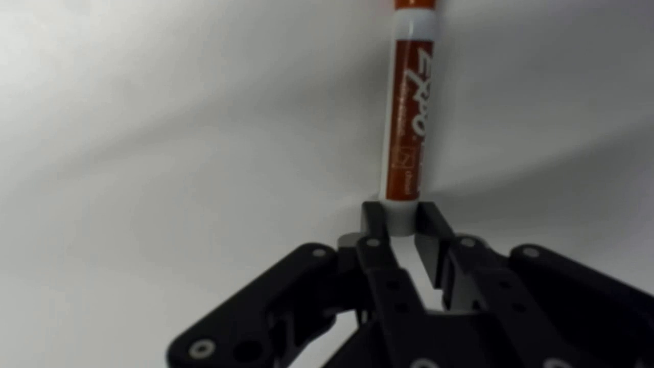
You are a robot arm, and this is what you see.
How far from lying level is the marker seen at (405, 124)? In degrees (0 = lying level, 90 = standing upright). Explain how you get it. Ends: upper (416, 0); lower (395, 236)
Axis, lower to upper (right, down, forward): (0.04, -0.97, -0.23)
Up: (0.07, 0.34, -0.94)
Result: 6 degrees.
